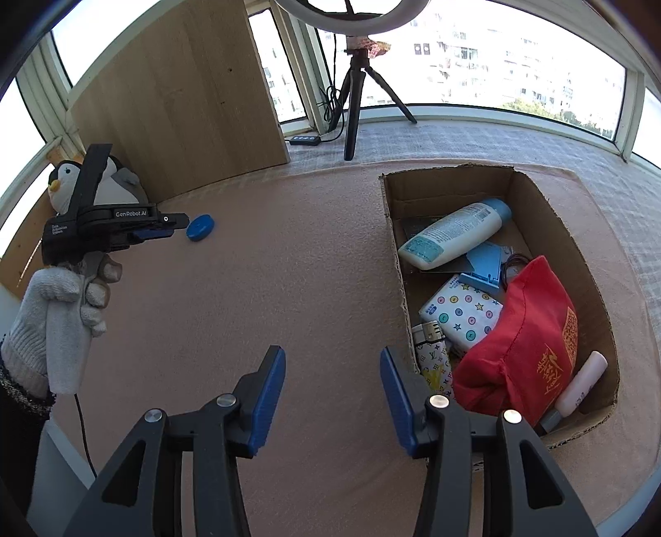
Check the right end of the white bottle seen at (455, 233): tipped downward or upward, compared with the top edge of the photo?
up
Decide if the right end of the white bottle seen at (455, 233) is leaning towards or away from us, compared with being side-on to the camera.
away
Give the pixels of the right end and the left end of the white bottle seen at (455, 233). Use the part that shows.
(506, 203) and (403, 264)
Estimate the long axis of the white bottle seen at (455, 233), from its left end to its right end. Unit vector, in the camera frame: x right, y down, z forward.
[0.87, -0.46, 0.19]
